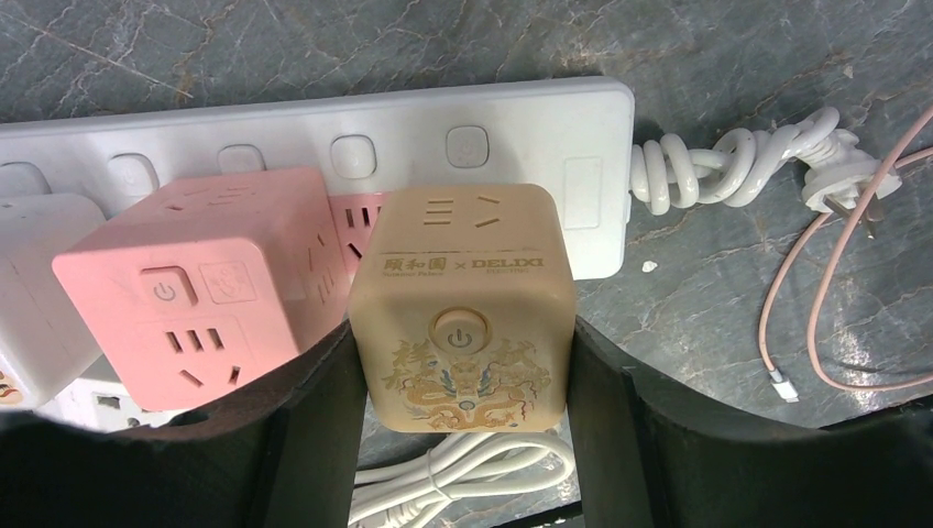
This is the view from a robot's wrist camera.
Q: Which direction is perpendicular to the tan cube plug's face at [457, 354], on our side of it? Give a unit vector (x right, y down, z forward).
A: x=-0.01, y=0.42, z=-0.91
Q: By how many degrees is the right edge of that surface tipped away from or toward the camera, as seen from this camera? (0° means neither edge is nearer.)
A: 2° toward
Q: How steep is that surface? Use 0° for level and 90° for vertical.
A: 2°
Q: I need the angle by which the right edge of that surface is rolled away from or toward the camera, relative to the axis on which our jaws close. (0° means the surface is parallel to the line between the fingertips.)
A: 0°
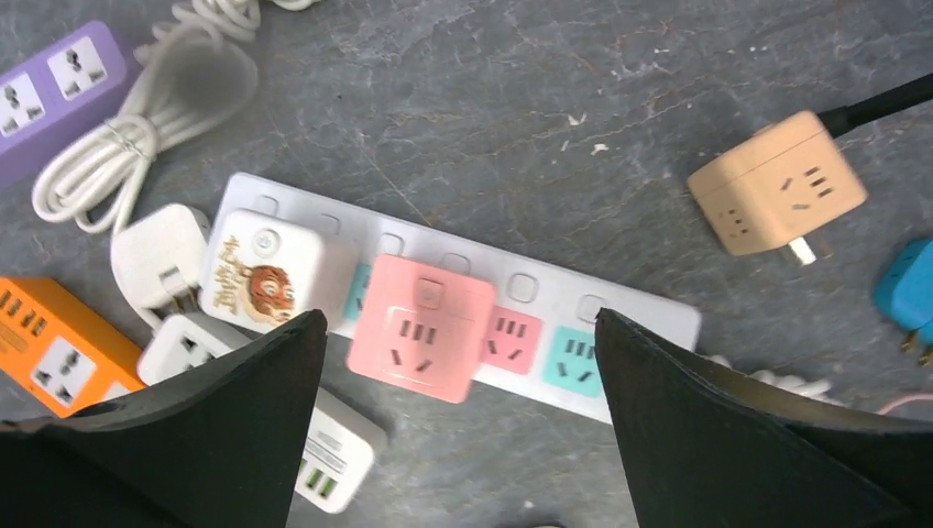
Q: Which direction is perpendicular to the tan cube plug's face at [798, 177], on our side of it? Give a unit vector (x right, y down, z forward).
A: x=-0.08, y=-0.08, z=-0.99
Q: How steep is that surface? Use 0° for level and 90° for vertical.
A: 0°
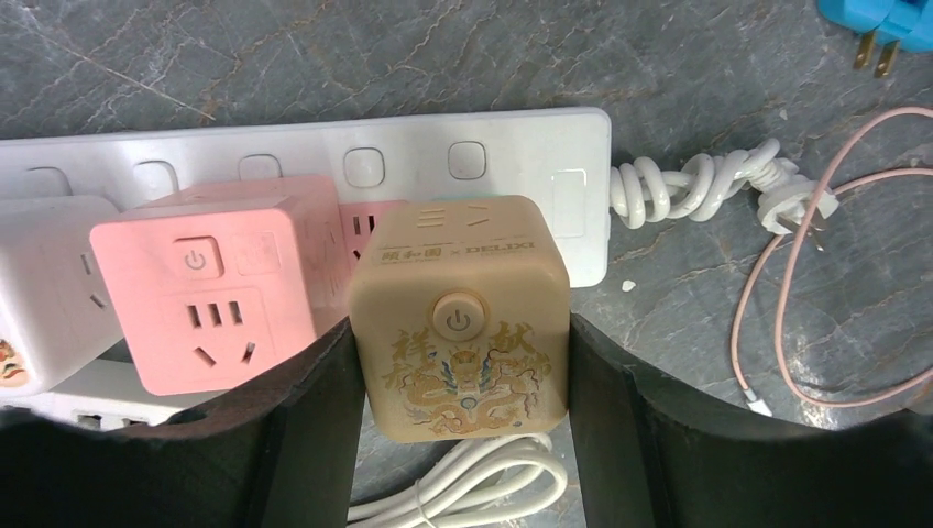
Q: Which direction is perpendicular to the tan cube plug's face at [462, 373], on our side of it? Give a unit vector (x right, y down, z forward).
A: x=0.02, y=0.30, z=-0.95
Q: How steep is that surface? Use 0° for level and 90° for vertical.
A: 2°
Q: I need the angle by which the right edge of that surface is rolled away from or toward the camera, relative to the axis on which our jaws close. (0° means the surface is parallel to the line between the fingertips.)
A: 2° away
